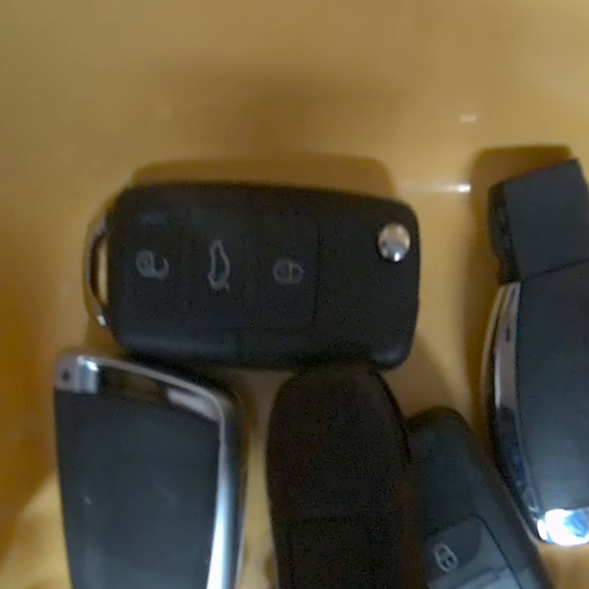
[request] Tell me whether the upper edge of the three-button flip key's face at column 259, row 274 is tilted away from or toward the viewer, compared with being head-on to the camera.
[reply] Away from the viewer
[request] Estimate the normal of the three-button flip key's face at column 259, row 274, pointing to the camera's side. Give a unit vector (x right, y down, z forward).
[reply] (-0.03, -0.11, -0.99)
